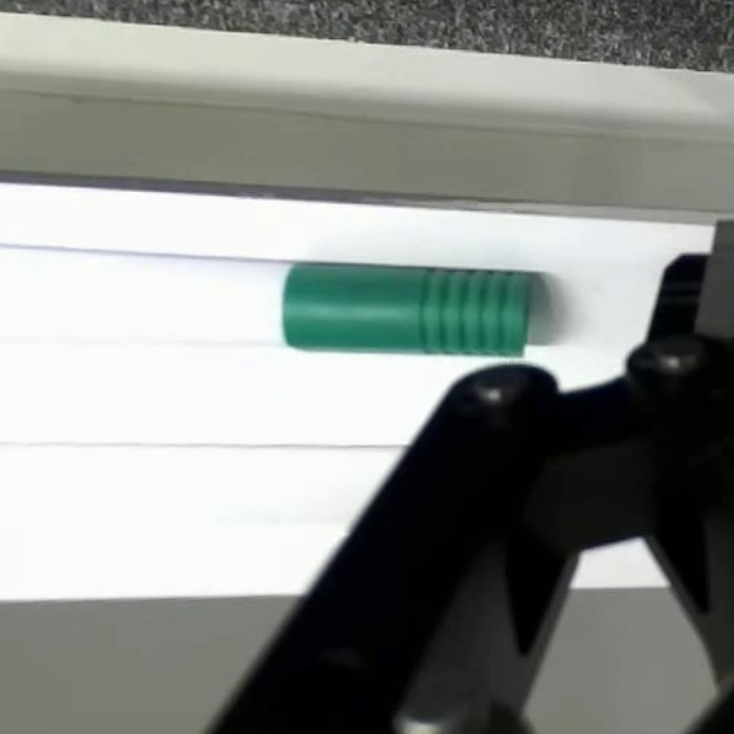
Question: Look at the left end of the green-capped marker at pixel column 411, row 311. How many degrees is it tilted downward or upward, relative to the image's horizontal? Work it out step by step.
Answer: Ends: left column 282, row 308; right column 530, row 314
Result: upward by 1 deg

